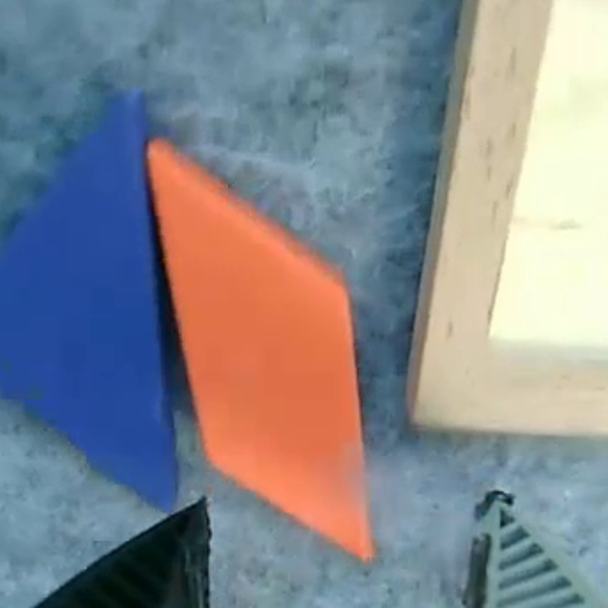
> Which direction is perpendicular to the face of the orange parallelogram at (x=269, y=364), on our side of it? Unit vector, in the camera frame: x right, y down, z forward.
x=0.05, y=0.33, z=-0.94
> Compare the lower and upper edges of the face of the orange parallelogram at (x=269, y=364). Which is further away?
Lower
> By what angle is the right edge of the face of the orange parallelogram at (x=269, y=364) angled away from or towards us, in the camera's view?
0°
